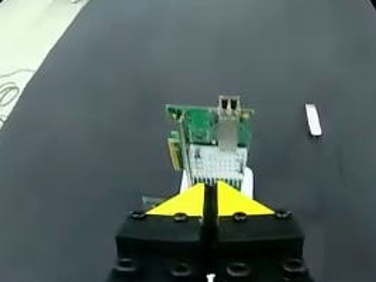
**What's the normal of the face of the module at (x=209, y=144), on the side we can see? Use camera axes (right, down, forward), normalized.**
(-0.20, 0.79, -0.58)

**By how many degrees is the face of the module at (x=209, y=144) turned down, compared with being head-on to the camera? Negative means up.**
54

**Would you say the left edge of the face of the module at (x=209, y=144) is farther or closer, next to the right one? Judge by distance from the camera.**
Farther.

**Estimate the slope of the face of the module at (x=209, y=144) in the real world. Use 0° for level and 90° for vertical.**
87 degrees.

